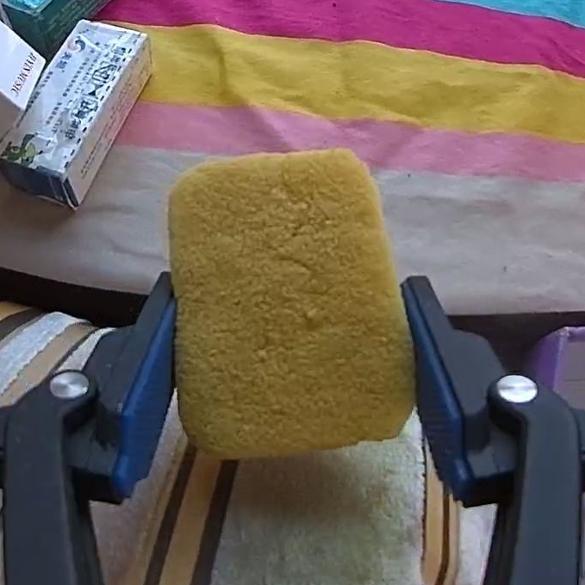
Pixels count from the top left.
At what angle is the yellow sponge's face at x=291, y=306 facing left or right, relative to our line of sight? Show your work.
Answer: Normal (right, down, forward): (0.01, -0.18, -0.98)
Result: right by 1 degree
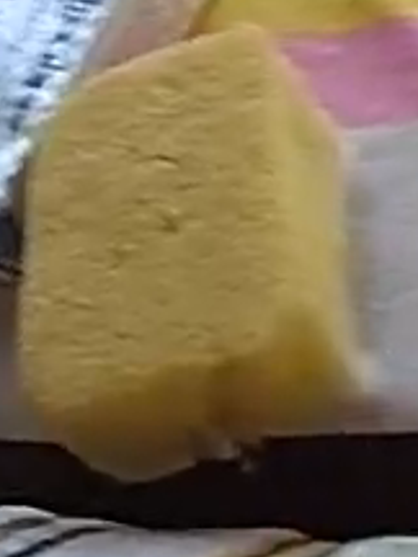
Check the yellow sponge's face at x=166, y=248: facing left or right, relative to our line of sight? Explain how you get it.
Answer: Normal (right, down, forward): (-0.43, -0.54, -0.73)
Result: left
